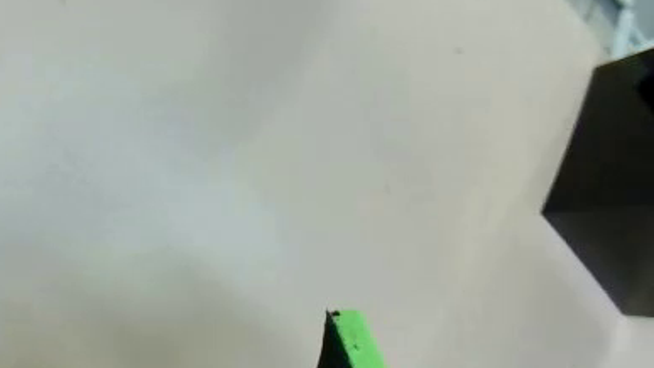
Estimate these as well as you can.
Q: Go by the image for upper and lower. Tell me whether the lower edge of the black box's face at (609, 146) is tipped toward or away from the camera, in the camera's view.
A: toward
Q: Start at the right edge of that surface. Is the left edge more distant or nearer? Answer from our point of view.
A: more distant
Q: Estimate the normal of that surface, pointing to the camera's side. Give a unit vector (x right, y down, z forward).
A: x=-0.77, y=-0.56, z=-0.30
